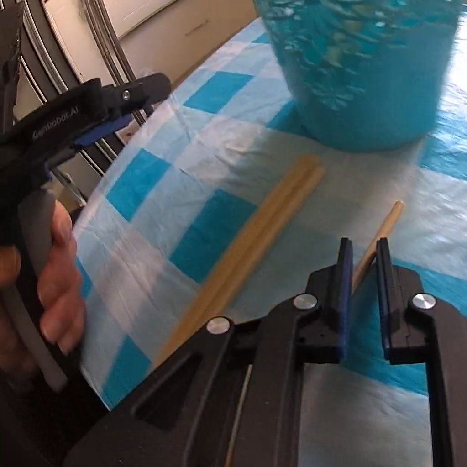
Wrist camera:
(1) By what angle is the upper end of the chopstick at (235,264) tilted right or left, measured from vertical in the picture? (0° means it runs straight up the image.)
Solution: Right by 37 degrees.
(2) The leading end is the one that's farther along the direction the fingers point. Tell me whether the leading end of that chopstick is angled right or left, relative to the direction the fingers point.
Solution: Right.
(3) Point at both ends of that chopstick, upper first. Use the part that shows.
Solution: (319,159) and (160,370)
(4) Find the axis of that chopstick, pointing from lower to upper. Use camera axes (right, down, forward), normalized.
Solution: x=0.64, y=-0.76, z=0.07
